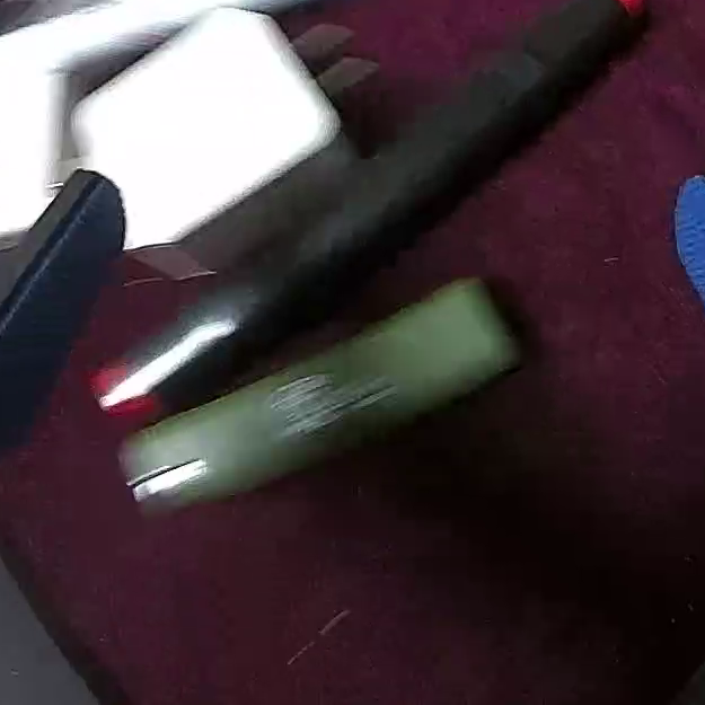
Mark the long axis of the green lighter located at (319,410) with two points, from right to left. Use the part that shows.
(503,317) and (128,482)
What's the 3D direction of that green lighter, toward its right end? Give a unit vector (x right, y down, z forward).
[0.87, -0.45, -0.22]
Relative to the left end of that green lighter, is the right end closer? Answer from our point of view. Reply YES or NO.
YES
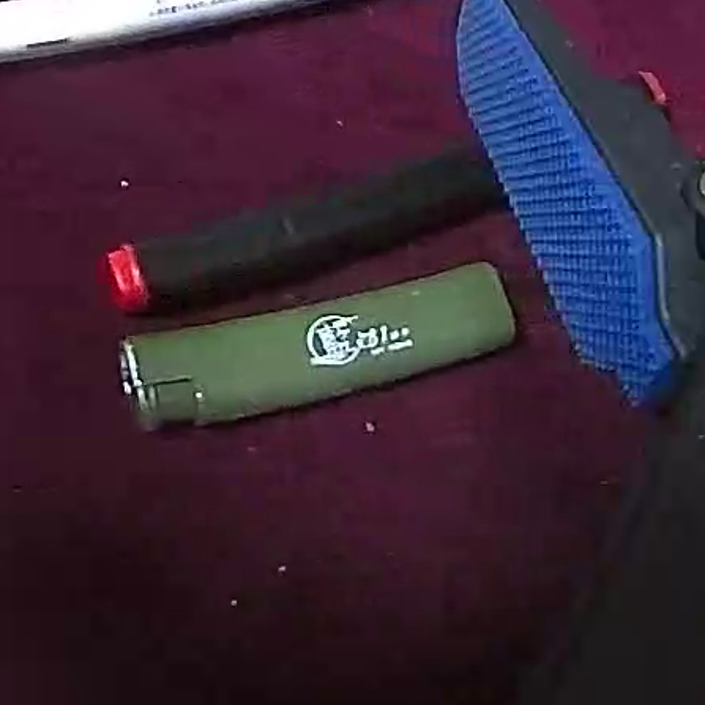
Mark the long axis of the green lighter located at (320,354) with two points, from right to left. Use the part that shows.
(511,300) and (125,392)
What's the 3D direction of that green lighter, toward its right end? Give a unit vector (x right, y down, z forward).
[0.91, -0.22, 0.35]
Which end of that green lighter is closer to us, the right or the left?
Left
